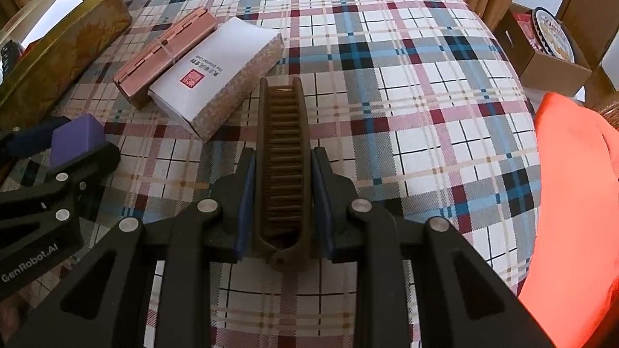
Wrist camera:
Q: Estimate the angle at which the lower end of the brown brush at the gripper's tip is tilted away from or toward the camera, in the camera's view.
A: toward the camera by 26°
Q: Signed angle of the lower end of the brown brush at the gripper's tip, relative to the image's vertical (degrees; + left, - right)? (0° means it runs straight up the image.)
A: 0
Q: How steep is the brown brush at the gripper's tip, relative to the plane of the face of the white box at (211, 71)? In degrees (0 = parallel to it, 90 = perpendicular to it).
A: 5°
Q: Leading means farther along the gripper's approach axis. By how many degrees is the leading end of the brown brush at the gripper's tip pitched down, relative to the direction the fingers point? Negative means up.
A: -33
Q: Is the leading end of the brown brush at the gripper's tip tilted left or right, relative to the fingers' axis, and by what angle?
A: 0°
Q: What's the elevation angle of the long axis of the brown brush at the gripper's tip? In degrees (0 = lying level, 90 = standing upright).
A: 2°
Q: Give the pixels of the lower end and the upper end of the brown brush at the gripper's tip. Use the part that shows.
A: (281, 271) and (281, 78)
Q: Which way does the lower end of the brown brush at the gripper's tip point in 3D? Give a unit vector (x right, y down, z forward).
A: (0.06, 0.92, -0.39)
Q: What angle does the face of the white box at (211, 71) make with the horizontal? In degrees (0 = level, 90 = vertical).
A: 6°
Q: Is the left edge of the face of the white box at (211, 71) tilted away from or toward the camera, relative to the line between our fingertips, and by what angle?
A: away from the camera by 4°
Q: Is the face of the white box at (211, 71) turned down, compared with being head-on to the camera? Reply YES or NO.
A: NO
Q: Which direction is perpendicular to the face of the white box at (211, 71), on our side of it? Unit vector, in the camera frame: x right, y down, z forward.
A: (0.03, -0.30, -0.95)
